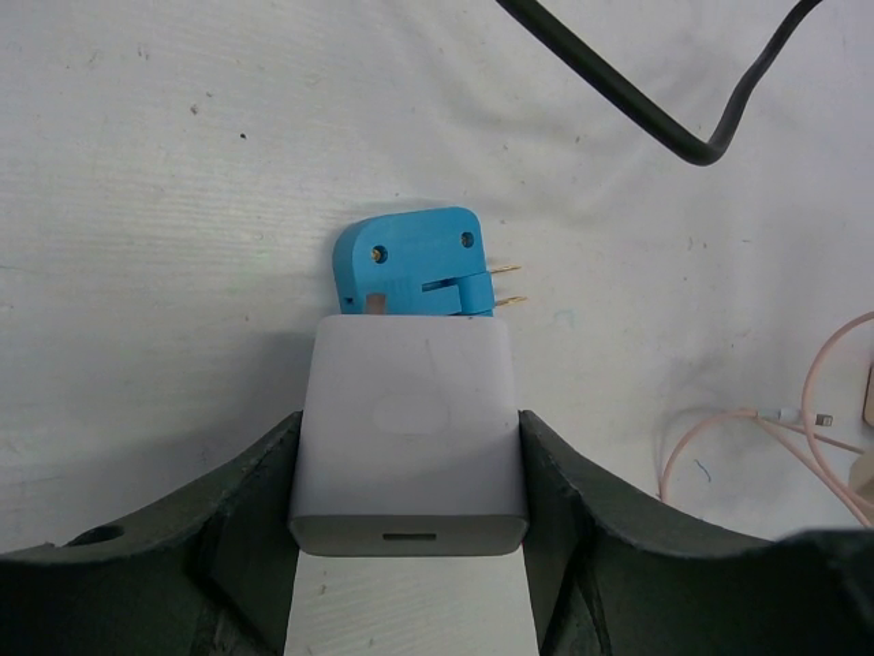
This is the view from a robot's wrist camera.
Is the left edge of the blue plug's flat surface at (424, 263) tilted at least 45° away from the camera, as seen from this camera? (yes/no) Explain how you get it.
Normal (right, down, forward): [0.55, 0.04, -0.83]
Result: no
